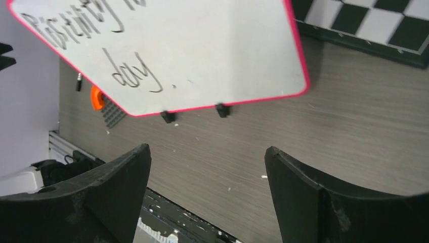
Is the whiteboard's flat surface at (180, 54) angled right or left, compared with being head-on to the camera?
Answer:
Left.
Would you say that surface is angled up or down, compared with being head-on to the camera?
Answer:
Down.
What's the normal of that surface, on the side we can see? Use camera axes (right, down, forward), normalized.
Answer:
[-0.27, 0.80, -0.55]
